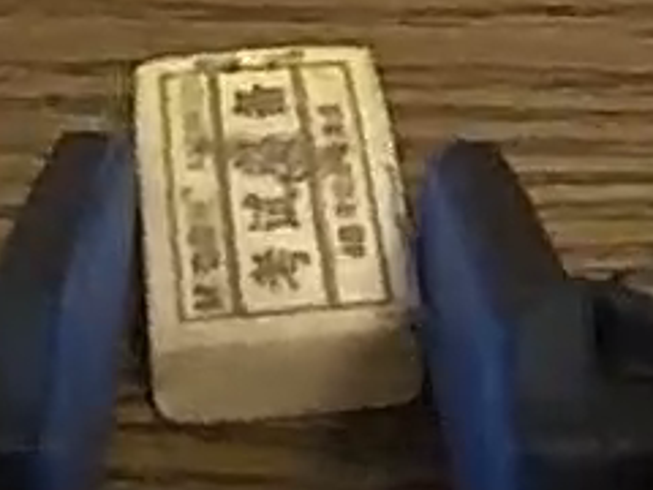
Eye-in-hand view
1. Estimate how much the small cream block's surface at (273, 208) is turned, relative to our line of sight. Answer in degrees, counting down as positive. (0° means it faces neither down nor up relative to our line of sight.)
-44
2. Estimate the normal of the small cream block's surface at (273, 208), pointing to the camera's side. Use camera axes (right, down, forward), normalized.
[-0.06, -0.68, -0.73]
